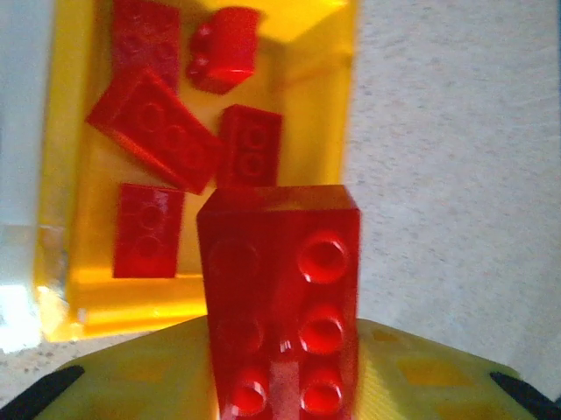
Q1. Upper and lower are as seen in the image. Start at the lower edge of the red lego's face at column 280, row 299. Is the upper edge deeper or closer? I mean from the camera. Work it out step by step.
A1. Normal (right, down, forward): [0.05, 0.23, -0.97]
Result: Closer.

